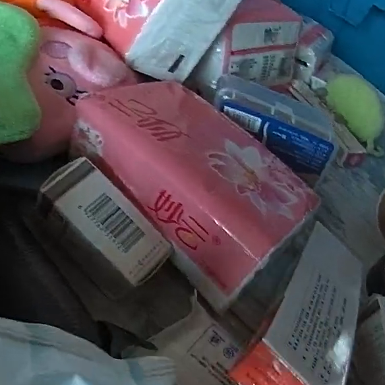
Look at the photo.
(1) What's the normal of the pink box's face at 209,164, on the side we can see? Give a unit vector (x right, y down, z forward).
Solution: x=0.39, y=-0.71, z=-0.59
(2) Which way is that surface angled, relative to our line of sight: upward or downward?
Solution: Up
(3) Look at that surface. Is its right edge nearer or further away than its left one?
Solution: Further away
